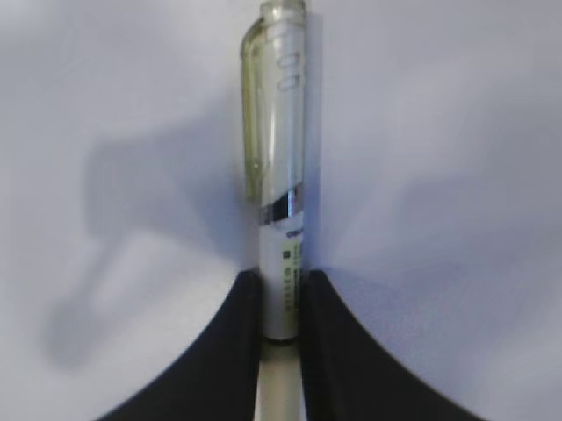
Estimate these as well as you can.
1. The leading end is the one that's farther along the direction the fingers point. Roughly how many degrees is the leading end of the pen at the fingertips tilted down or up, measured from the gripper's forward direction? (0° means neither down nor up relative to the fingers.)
75° up
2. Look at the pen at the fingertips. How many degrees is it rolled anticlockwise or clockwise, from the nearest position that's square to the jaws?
2° anticlockwise
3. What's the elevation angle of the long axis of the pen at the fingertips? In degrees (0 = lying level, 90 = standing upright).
2°
